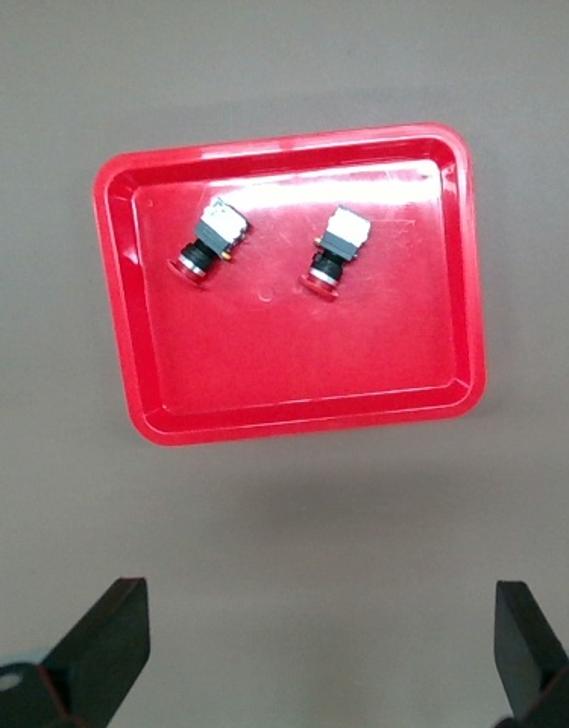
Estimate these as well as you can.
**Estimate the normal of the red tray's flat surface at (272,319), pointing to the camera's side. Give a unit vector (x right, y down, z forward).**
x=-0.11, y=0.15, z=-0.98

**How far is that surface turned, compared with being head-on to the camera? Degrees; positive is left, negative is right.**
7

